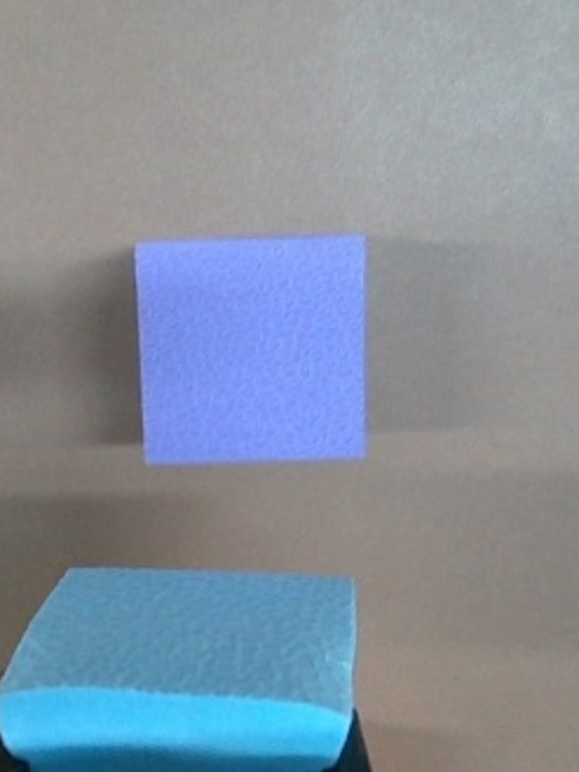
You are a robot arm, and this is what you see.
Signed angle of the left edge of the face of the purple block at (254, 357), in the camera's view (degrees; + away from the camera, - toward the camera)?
0

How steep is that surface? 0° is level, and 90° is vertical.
0 deg

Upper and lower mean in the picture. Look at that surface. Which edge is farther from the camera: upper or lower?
the lower edge

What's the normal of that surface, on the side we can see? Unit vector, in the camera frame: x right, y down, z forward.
[0.04, 0.19, -0.98]

